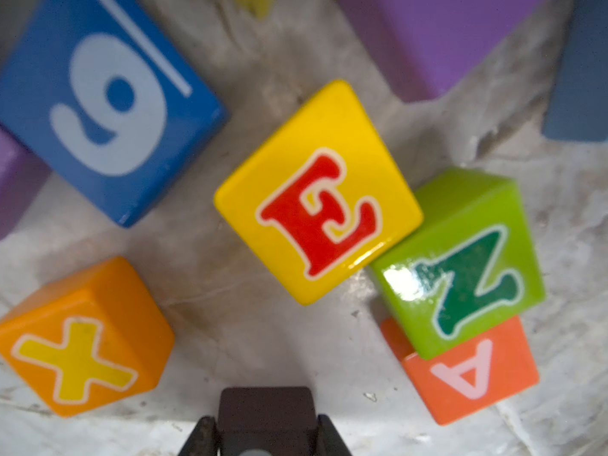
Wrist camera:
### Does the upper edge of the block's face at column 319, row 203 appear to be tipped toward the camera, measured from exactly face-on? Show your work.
Normal (right, down, forward): x=0.14, y=0.31, z=-0.94
Result: Yes

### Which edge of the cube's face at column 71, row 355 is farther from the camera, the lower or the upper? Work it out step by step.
Normal (right, down, forward): x=0.14, y=0.31, z=-0.94
Result: Lower

